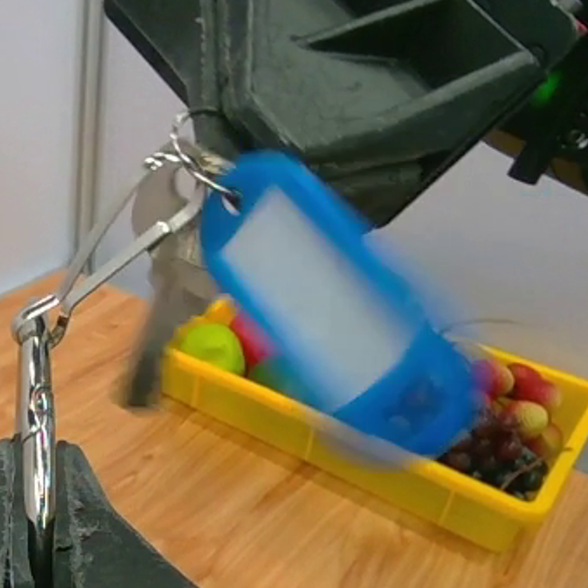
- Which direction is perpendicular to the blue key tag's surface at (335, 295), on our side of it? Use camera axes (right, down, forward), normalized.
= [-0.44, 0.10, -0.89]
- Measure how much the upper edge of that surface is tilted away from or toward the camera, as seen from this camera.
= 7° toward
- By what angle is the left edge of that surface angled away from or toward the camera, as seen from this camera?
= 24° away
